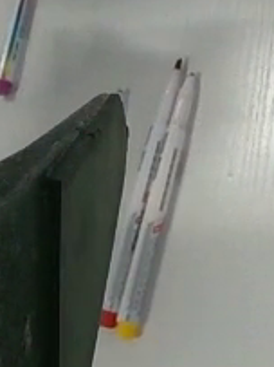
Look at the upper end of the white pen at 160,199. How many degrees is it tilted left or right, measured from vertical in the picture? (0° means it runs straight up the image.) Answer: 15° right
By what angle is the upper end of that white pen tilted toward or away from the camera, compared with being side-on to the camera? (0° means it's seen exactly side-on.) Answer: 5° away
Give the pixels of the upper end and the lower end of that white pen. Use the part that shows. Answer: 194,72 and 123,338
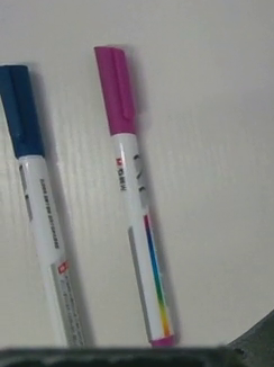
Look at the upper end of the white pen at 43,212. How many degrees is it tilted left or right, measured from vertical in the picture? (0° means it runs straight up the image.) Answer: 11° left
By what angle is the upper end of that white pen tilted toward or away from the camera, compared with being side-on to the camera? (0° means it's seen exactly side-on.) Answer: 9° away
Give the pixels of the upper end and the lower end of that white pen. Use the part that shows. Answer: 14,65 and 70,349
